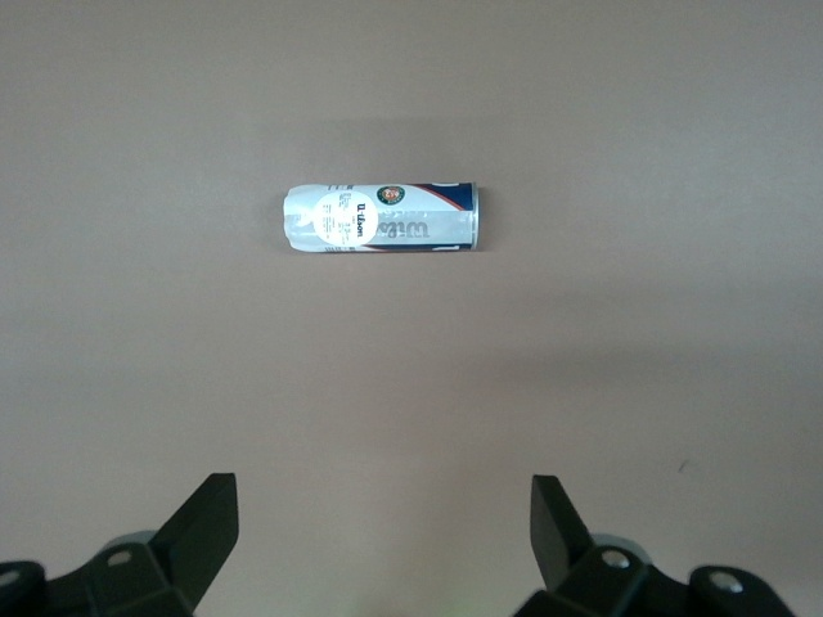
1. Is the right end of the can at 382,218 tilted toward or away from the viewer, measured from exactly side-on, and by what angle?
6° toward
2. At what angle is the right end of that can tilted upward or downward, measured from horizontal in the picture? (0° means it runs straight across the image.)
0°
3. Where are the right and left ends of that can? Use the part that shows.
479,218 and 284,219
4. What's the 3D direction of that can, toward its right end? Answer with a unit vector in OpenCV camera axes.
[1.00, 0.00, -0.04]
